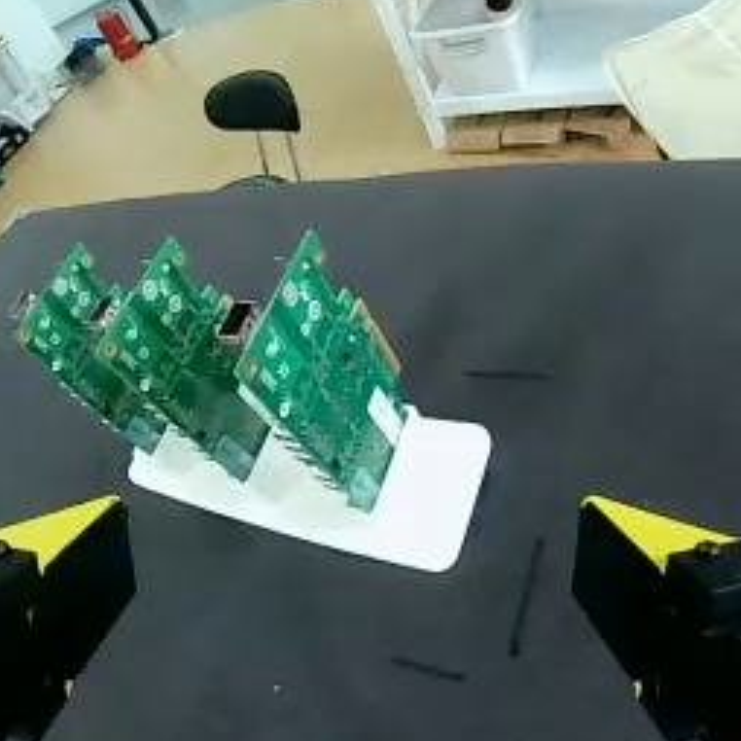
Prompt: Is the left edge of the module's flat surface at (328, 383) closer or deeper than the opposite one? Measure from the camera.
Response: Closer

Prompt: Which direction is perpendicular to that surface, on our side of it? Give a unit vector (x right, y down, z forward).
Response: (0.86, 0.12, -0.49)

